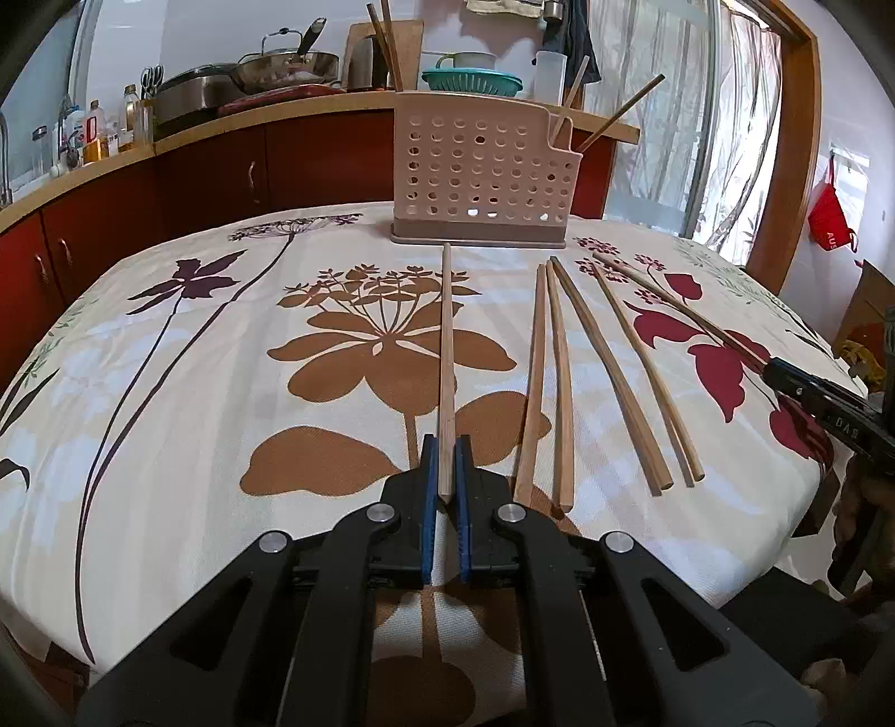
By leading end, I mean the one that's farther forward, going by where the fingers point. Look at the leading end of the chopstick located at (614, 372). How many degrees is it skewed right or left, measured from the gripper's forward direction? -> 2° right
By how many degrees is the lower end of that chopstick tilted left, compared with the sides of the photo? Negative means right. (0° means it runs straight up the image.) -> -26
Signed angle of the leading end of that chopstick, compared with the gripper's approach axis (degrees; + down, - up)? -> -24
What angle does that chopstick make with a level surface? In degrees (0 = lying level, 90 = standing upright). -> 1°
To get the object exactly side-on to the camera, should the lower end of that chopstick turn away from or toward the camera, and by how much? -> Turn it 51° away from the camera
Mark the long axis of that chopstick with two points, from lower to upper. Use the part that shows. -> (664, 493) and (551, 257)
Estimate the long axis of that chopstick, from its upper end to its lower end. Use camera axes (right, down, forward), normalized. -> [-0.03, 0.64, -0.77]
